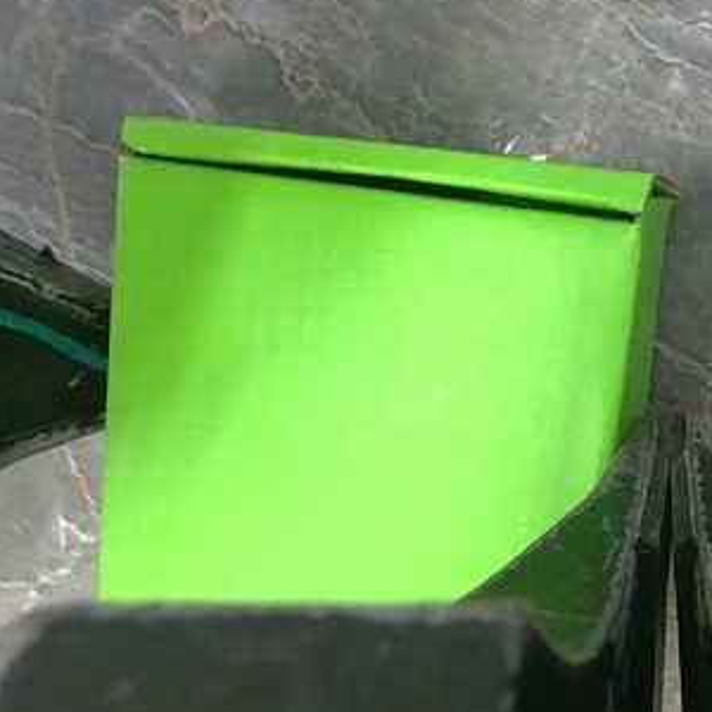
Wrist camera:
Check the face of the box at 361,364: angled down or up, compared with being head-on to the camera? down
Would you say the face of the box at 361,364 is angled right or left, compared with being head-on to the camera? left
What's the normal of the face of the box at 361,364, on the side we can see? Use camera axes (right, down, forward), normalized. [-0.47, 0.14, -0.87]
